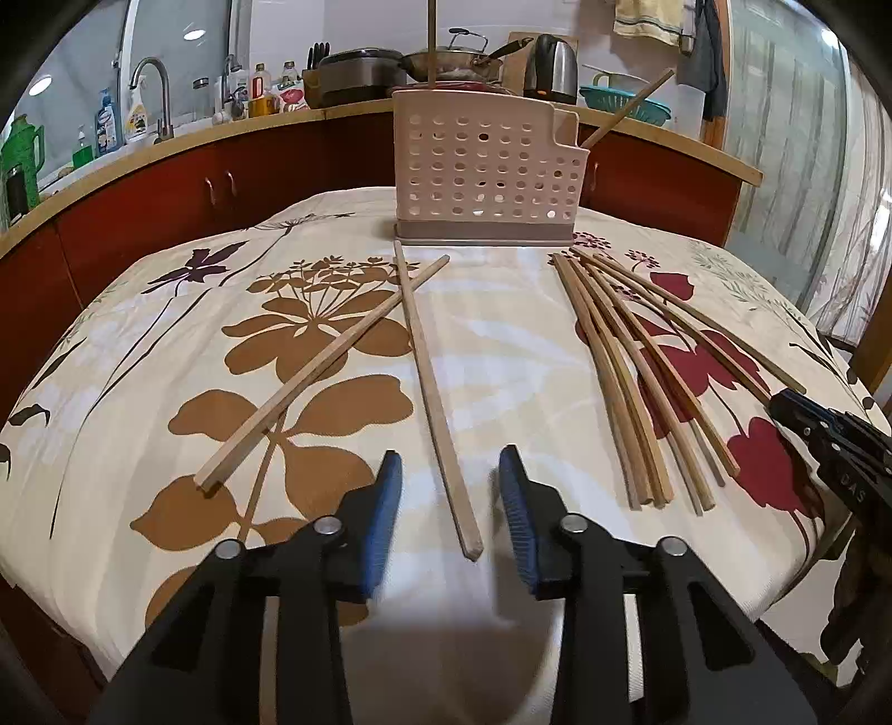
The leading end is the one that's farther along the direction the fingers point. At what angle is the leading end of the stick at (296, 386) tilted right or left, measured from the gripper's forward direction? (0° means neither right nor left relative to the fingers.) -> 28° right.
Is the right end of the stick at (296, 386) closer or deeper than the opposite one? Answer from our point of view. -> Deeper.
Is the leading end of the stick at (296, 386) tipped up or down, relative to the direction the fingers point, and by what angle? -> 27° up.
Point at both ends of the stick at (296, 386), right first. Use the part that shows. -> (401, 292) and (200, 488)
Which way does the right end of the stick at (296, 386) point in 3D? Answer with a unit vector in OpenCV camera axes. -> (0.43, -0.58, 0.70)
